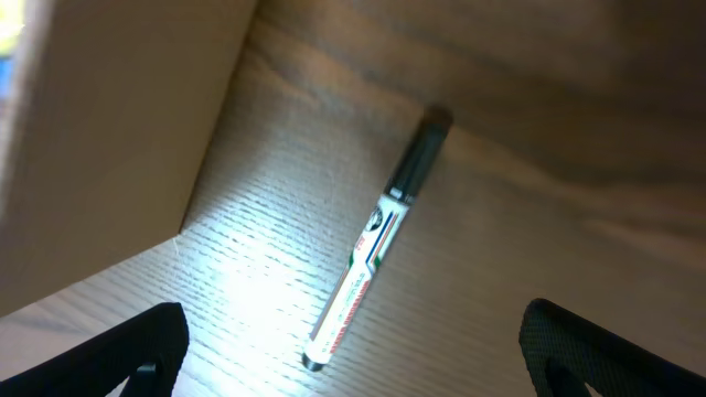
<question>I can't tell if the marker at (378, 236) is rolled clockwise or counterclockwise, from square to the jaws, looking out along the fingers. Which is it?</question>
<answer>clockwise</answer>
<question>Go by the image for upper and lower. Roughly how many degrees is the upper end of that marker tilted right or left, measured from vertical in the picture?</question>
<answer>right by 27°</answer>
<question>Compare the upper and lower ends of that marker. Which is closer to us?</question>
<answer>upper</answer>
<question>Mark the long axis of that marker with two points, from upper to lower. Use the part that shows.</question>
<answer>(443, 108) and (309, 369)</answer>
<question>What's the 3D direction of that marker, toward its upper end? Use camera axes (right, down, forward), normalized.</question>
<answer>[0.44, -0.89, -0.14]</answer>
